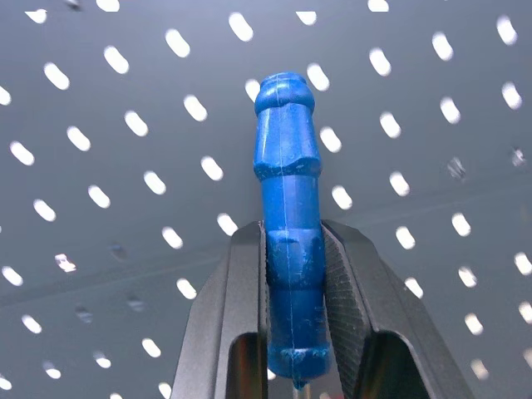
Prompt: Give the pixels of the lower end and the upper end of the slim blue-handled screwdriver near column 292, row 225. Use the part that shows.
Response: column 299, row 388 and column 284, row 72

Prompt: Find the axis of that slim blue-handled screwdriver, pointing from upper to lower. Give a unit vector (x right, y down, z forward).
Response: x=0.03, y=0.99, z=-0.15

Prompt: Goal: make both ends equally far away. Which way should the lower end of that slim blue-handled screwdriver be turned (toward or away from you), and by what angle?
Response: Turn it 5 degrees away from me

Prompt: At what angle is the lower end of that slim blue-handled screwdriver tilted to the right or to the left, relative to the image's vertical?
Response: 3 degrees to the right

